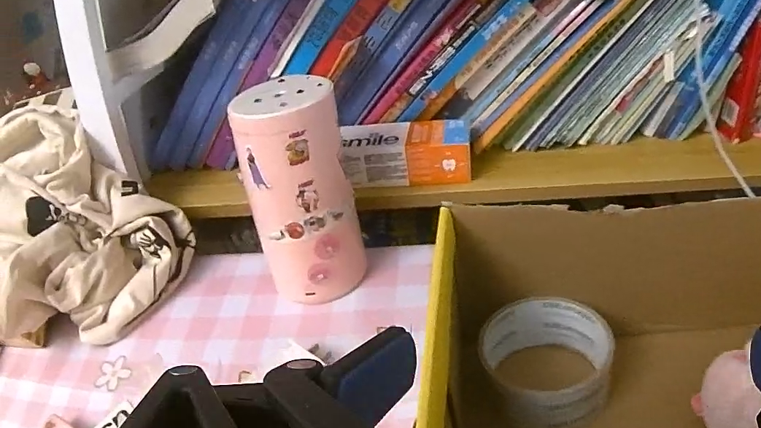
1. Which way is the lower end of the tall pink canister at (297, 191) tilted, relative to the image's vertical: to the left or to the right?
to the right
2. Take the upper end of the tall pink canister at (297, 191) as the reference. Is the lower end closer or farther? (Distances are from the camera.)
farther
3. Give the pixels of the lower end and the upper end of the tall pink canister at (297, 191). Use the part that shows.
(325, 302) and (276, 78)
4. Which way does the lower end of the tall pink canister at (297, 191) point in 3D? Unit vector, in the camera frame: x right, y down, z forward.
(0.14, 0.86, 0.50)
